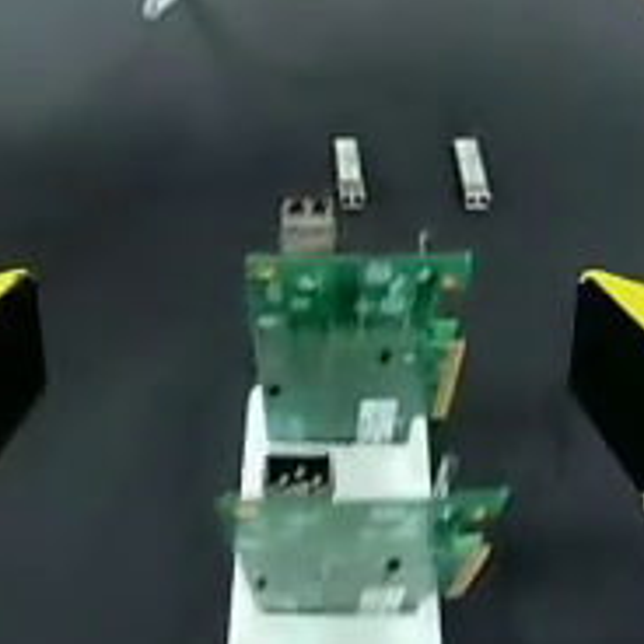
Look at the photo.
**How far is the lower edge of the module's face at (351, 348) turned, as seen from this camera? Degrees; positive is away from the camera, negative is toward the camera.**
56

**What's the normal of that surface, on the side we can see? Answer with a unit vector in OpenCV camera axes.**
x=-0.01, y=0.81, z=-0.59

